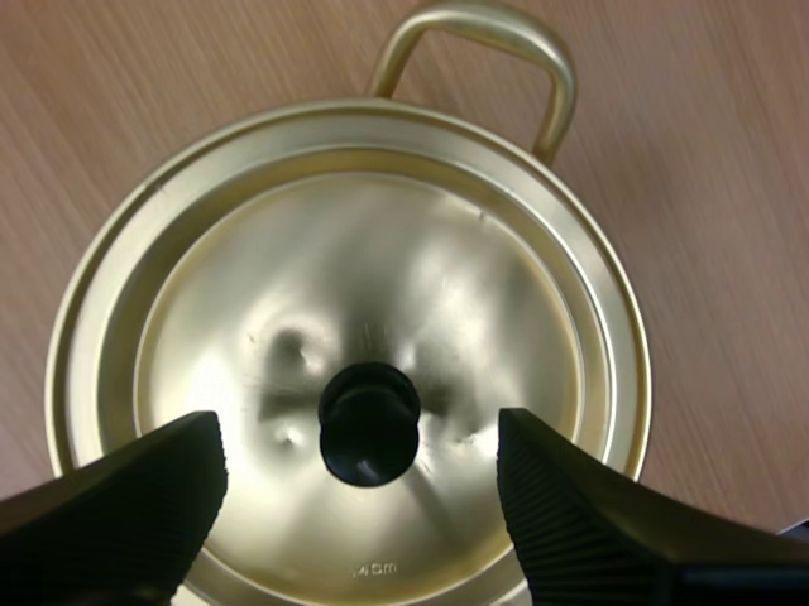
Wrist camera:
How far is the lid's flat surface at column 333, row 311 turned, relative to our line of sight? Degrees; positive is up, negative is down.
-2
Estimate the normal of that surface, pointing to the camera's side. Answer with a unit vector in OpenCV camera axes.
(0.01, 0.03, -1.00)
